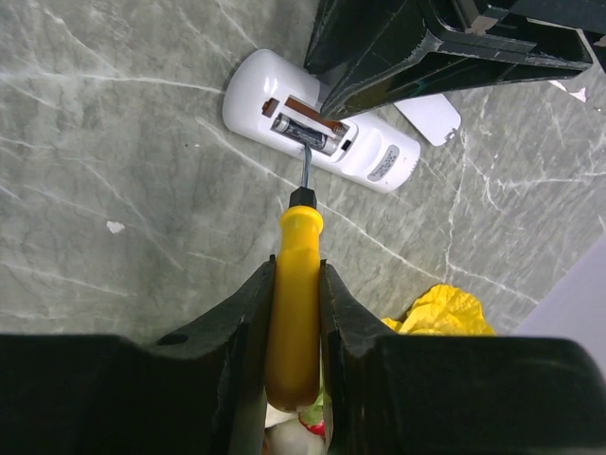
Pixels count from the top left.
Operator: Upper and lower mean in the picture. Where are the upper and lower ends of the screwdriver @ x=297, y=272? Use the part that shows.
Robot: x=306, y=145 and x=287, y=411
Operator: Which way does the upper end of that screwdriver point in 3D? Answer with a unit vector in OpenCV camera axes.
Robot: (0.04, -0.67, 0.74)
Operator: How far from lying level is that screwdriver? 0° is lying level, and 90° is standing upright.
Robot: 65 degrees
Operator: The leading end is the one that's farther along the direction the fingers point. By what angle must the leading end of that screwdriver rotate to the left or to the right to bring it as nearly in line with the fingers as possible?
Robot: turn it 1 degree left
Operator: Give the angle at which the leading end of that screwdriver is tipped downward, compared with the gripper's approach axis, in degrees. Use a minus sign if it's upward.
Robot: 8
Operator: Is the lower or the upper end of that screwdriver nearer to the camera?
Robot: lower
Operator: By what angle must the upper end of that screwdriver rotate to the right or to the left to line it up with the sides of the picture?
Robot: turn it 4 degrees left
